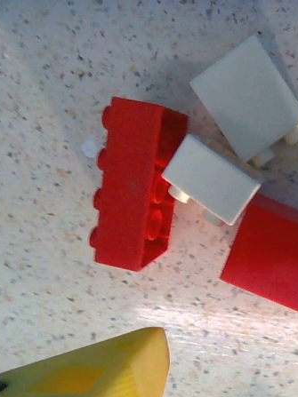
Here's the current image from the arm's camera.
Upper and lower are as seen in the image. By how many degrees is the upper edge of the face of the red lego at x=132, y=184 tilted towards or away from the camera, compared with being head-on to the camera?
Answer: towards by 6°
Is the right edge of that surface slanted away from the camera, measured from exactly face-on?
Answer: no
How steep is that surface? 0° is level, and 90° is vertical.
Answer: 2°
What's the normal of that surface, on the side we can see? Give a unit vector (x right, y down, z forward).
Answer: x=-0.42, y=0.12, z=-0.90
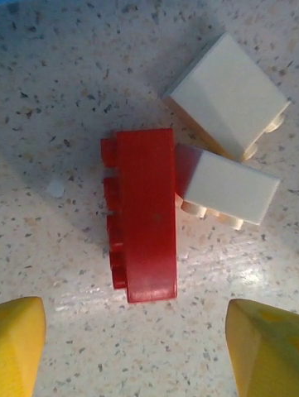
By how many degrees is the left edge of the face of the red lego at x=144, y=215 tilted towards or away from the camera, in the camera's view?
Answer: towards by 7°
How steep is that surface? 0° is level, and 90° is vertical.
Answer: 3°
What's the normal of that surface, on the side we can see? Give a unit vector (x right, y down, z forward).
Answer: x=0.14, y=0.23, z=-0.96
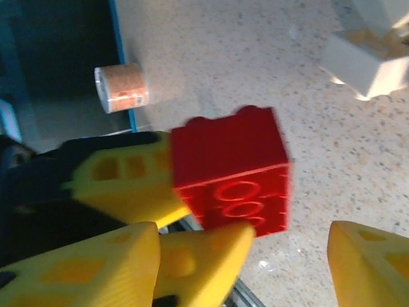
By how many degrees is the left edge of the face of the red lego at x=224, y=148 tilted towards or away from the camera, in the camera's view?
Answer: away by 11°
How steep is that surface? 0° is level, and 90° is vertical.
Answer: 66°
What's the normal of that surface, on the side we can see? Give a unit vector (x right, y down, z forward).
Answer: x=-0.22, y=-0.47, z=-0.86
